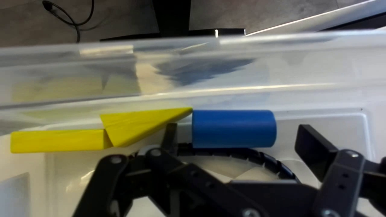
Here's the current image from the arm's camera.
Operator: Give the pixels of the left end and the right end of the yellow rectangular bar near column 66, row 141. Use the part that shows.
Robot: column 10, row 142 and column 111, row 140
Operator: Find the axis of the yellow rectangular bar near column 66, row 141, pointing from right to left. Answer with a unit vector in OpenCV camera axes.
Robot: [-1.00, 0.01, -0.06]
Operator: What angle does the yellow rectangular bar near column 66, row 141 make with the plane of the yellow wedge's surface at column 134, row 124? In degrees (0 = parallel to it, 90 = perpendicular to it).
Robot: 6°
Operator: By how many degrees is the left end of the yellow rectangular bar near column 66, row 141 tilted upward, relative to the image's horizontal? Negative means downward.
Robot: -1
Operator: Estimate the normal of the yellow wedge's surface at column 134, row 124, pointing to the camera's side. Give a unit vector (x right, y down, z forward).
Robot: [0.16, 0.03, -0.99]
